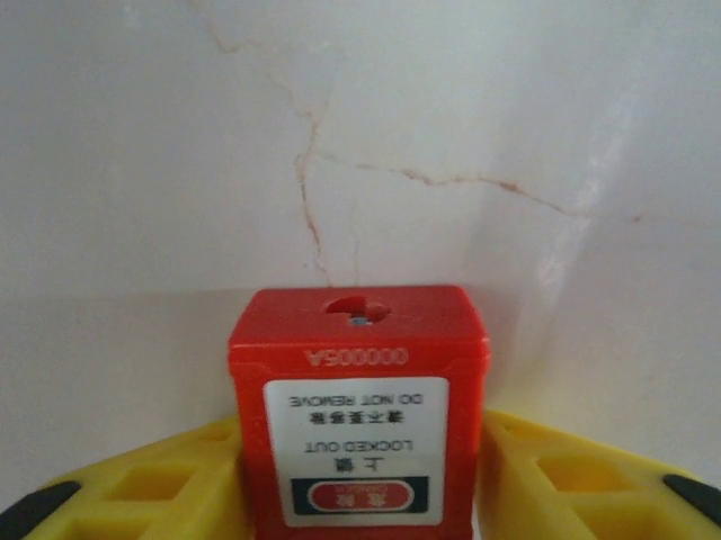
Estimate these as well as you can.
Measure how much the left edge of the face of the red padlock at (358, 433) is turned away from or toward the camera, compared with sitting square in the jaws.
0 degrees
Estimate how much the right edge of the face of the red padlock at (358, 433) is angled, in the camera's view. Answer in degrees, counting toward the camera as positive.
2
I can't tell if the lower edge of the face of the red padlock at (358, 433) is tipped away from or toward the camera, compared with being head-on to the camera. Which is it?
away from the camera
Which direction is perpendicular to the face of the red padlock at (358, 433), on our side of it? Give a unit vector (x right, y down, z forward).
x=-0.02, y=0.36, z=-0.93
